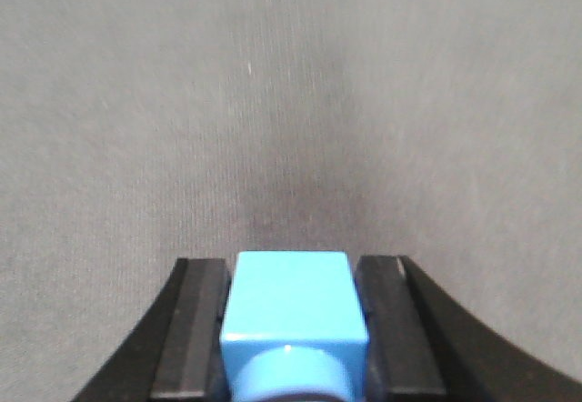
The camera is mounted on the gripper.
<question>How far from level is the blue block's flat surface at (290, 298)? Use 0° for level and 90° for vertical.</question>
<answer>47°</answer>
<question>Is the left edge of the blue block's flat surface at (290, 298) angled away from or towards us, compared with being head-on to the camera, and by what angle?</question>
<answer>Towards us by 3°</answer>
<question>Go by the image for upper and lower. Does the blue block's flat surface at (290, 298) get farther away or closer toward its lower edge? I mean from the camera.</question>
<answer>Closer</answer>
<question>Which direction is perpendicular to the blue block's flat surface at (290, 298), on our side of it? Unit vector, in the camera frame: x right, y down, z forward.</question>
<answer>[0.04, -0.85, -0.53]</answer>
